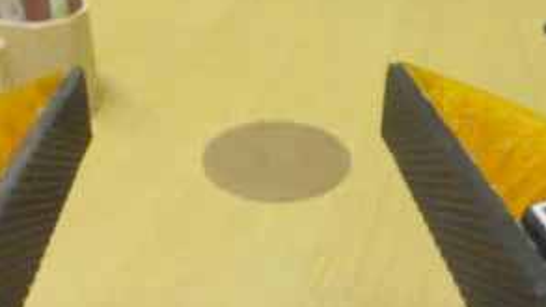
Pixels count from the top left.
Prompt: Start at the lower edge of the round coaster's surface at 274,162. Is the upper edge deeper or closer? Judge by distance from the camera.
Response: deeper

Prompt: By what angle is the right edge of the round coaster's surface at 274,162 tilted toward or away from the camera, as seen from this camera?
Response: away from the camera by 1°

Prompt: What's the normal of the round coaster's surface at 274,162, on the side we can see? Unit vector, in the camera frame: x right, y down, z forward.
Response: [0.01, -0.73, -0.68]

